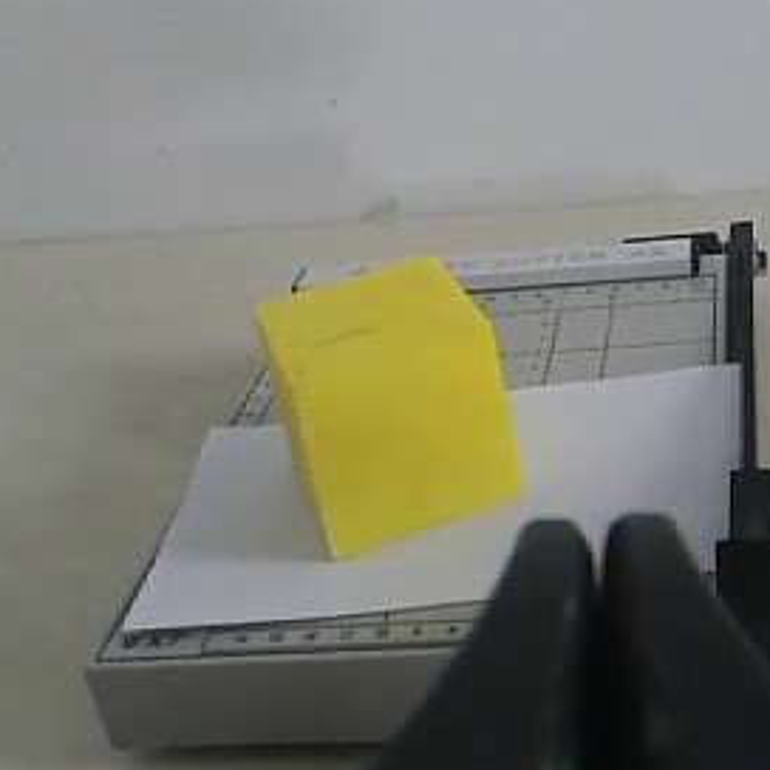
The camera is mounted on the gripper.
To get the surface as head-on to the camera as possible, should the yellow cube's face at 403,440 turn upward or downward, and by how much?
turn it up by 30 deg
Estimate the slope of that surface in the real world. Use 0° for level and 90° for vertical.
90 deg
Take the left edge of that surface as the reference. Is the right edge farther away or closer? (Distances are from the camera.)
farther away
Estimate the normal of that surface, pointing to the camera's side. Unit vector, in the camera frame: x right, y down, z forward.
x=0.26, y=0.45, z=-0.86
